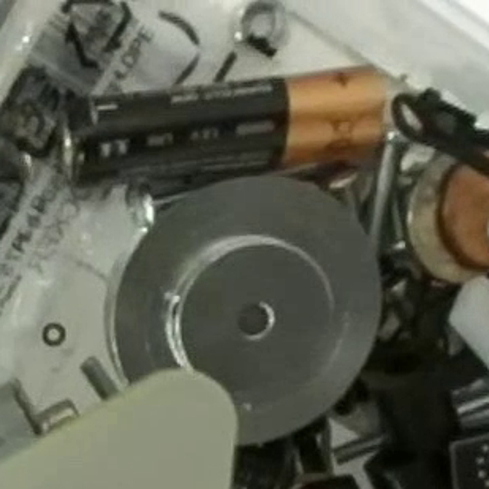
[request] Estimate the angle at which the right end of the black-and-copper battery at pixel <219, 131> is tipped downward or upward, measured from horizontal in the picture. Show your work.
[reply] Ends: right <391, 111>; left <61, 149>
Result: 7 degrees upward
